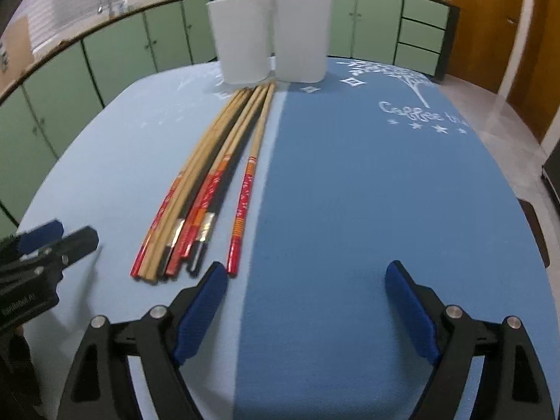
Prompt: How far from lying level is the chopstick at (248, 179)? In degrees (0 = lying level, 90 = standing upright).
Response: 0°.

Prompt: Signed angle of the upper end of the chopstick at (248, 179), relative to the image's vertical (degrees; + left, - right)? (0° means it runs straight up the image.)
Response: -12

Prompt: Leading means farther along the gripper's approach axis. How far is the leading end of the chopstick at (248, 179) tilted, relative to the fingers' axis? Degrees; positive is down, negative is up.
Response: -37

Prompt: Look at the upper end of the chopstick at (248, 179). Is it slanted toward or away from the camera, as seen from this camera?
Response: Away from the camera.

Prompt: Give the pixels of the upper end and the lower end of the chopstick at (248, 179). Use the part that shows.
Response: (273, 83) and (231, 276)

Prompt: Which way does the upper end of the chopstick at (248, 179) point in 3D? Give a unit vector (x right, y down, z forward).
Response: x=0.06, y=-0.80, z=0.59

